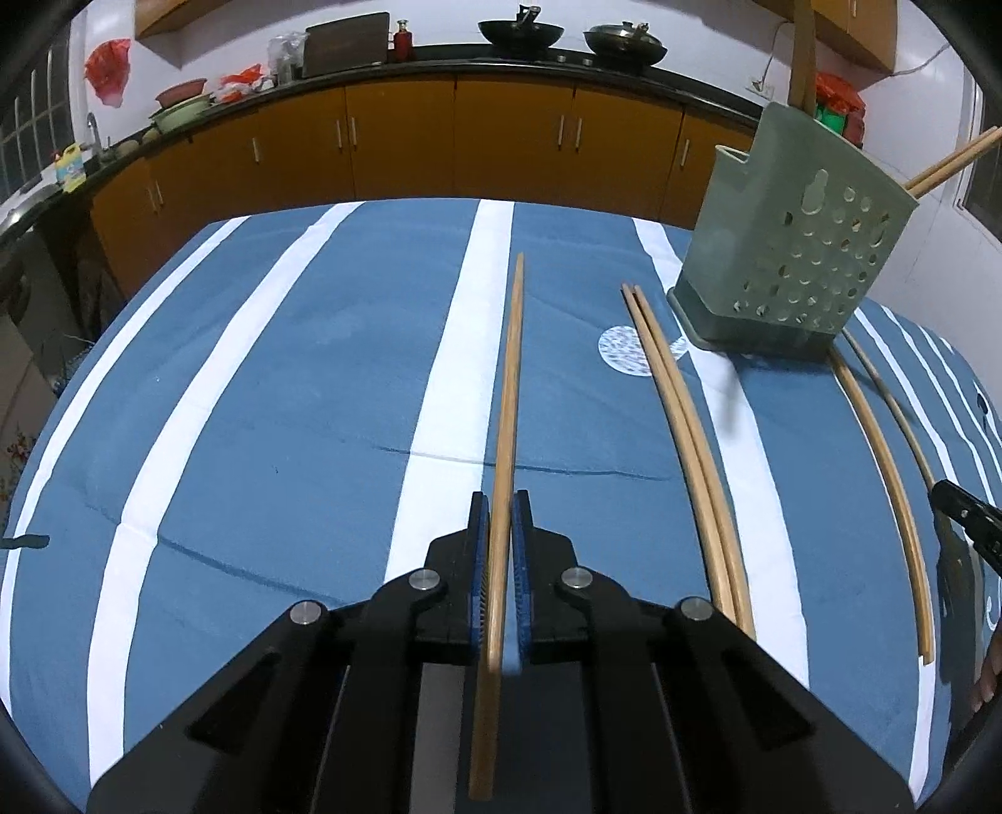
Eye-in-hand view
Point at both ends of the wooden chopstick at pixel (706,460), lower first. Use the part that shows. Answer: (749,641) and (634,286)
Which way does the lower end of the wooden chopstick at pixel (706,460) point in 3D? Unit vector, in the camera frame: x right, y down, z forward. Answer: (0.02, 0.78, -0.63)
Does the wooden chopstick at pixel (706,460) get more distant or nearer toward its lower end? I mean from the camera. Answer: nearer
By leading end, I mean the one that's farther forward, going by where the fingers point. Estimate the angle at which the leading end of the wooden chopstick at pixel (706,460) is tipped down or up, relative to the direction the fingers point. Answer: up by 36°
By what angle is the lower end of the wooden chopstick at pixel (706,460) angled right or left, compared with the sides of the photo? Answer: right by 18°
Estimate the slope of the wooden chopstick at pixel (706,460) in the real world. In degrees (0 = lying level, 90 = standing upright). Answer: 1°
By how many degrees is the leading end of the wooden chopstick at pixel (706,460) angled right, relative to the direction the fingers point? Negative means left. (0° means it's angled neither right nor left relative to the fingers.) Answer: -1
